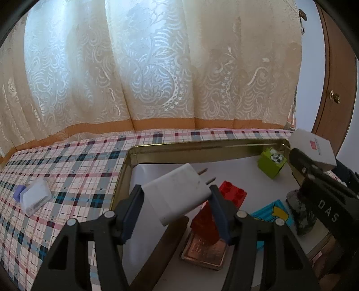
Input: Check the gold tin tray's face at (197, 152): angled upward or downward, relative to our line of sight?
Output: downward
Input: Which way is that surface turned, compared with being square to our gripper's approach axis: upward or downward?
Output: downward
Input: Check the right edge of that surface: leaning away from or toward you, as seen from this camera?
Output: away from me
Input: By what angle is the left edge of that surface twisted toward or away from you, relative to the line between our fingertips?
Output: 6° toward me
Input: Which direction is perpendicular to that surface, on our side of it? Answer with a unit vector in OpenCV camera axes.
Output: x=0.13, y=0.45, z=-0.88
